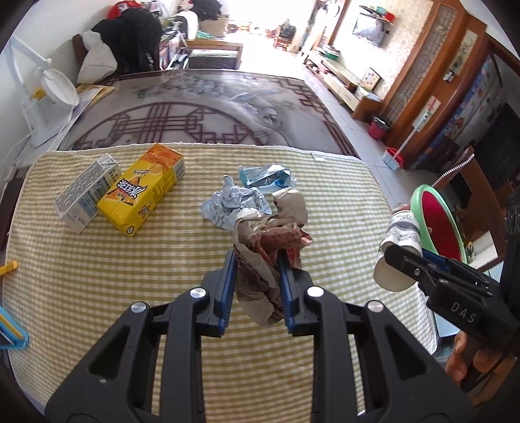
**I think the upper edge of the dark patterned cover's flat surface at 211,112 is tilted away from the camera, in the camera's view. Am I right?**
yes

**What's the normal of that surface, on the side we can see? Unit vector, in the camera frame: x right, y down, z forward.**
x=0.22, y=-0.50, z=-0.84

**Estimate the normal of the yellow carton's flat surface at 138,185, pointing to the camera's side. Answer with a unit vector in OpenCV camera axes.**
x=0.22, y=-0.51, z=-0.83

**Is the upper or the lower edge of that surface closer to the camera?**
the lower edge

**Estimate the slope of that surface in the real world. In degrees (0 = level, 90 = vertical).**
0°

